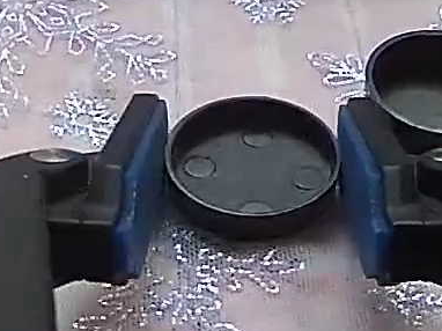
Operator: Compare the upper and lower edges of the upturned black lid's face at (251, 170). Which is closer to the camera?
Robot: Lower
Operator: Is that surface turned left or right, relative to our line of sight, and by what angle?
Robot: 3° right
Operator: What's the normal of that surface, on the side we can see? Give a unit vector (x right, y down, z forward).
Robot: x=0.01, y=-0.59, z=-0.81
